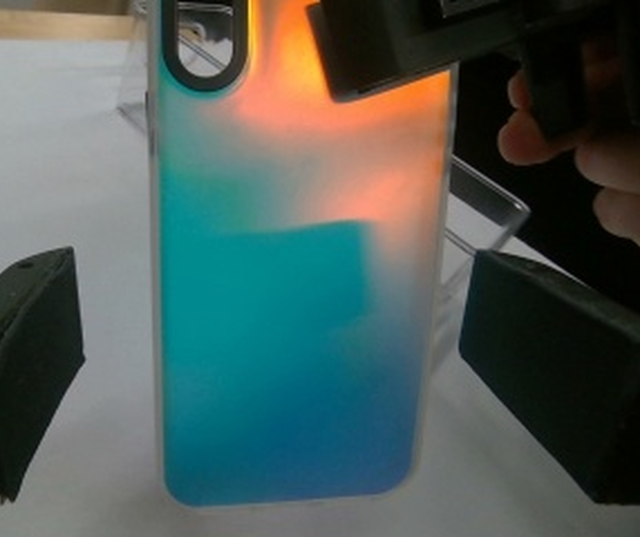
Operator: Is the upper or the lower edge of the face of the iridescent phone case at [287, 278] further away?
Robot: Lower
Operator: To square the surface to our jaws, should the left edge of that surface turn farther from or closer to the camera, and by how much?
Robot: Turn it 5° farther from the camera
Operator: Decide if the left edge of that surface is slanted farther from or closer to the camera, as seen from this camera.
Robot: Closer
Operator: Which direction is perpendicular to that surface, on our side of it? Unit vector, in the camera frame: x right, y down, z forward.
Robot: [0.29, 0.22, -0.93]
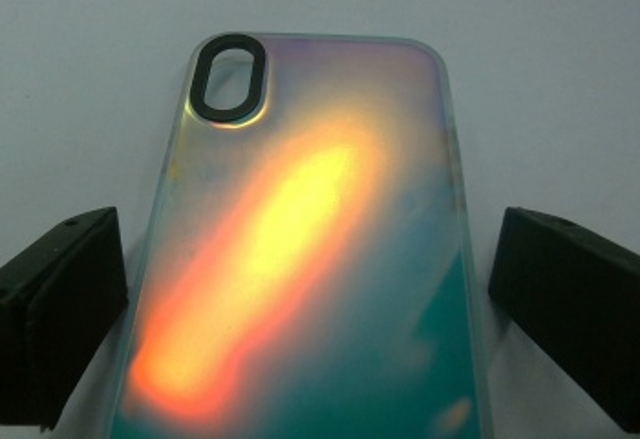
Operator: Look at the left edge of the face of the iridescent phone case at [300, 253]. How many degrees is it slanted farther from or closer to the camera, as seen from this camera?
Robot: 4° closer
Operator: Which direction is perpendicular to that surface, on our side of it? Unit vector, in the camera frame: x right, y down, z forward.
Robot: [0.11, -0.40, -0.91]
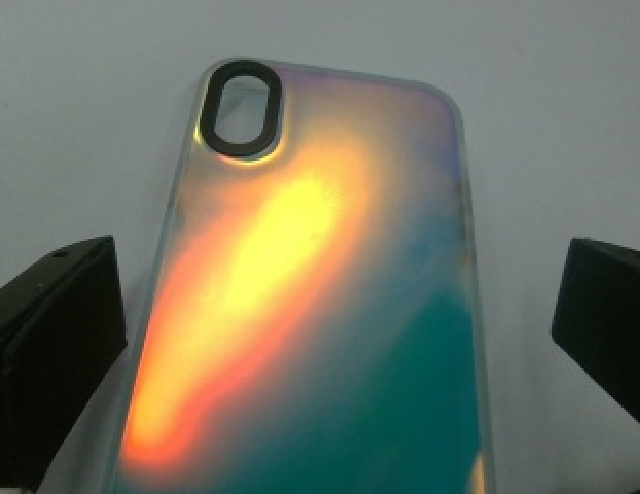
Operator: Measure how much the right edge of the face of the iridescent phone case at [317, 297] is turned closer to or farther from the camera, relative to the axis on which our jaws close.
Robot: 6° farther
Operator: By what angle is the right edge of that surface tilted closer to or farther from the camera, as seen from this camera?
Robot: 10° farther
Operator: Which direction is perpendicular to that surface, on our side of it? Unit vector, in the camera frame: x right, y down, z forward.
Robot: [0.17, -0.39, -0.90]
